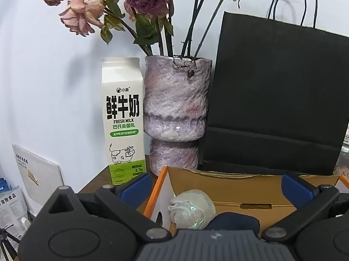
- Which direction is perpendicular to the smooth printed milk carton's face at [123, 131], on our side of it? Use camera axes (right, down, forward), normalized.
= [0.33, 0.33, -0.88]
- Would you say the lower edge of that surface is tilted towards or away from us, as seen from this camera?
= away from us
